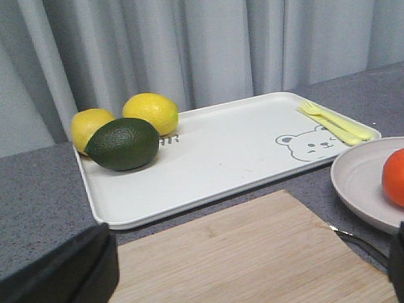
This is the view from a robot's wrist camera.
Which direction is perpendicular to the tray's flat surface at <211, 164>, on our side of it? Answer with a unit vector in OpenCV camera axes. x=-0.09, y=-0.89, z=-0.45
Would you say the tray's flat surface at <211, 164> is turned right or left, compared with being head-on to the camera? Left.
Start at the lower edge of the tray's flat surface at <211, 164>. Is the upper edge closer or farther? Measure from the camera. Farther.
